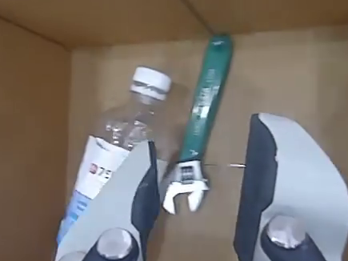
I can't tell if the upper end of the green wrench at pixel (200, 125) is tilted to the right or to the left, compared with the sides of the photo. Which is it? To the right
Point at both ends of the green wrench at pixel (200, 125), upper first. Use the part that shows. (222, 34) and (178, 214)
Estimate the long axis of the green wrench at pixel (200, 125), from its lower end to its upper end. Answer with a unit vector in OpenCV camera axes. [0.24, -0.97, -0.02]
